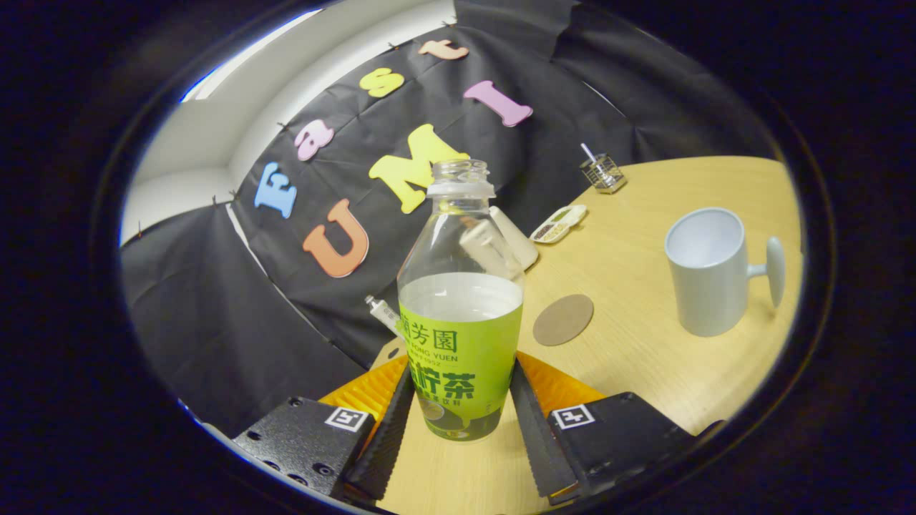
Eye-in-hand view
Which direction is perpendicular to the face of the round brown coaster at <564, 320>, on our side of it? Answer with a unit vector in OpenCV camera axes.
(-0.67, -0.73, -0.14)
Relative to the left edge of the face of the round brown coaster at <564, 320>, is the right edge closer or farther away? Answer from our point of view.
closer
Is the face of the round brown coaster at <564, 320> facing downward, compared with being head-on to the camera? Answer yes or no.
no
